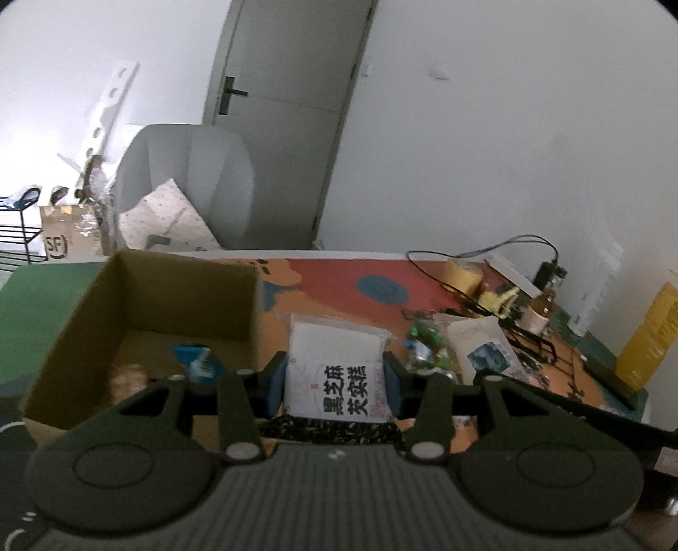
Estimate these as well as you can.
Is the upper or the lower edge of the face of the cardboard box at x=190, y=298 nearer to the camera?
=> upper
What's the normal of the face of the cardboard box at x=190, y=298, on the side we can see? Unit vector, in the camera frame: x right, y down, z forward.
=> [0.23, 0.46, -0.86]
